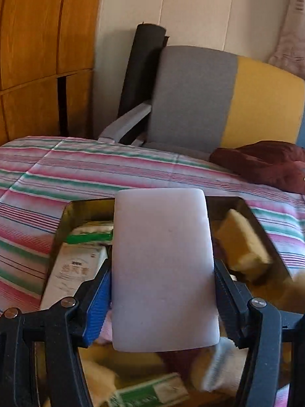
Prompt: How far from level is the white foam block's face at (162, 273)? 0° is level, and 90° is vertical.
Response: 21°

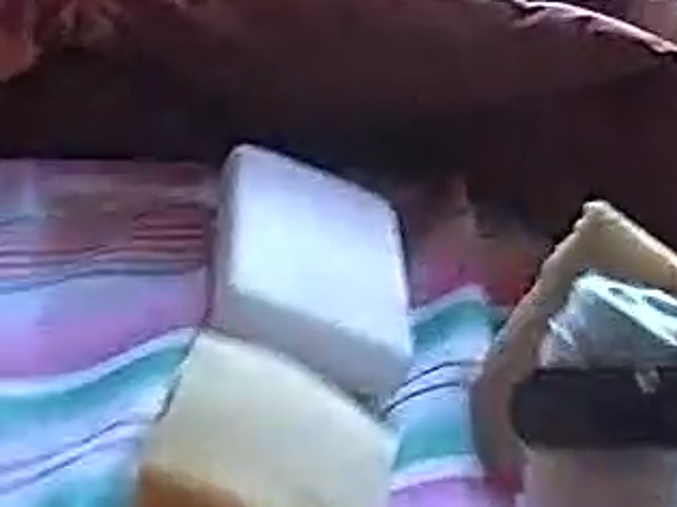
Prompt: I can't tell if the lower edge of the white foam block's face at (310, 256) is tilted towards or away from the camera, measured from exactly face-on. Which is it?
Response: towards

